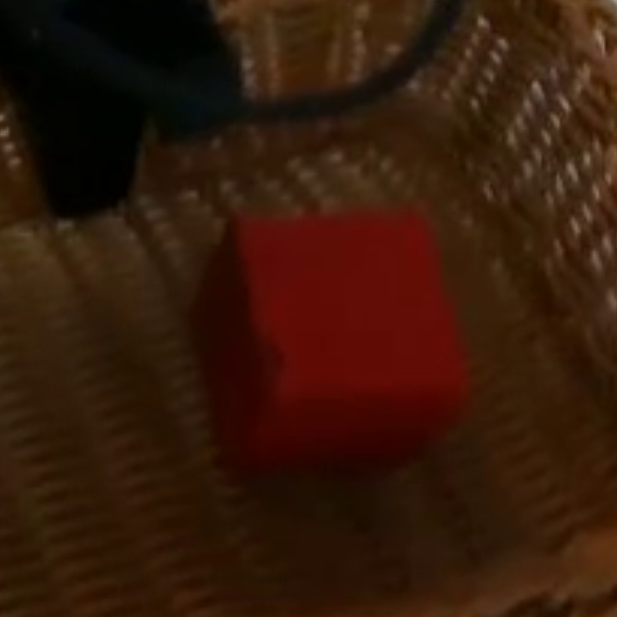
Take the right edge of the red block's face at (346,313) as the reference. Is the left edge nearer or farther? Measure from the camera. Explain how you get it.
Normal (right, down, forward): [0.32, -0.42, -0.85]
Result: nearer
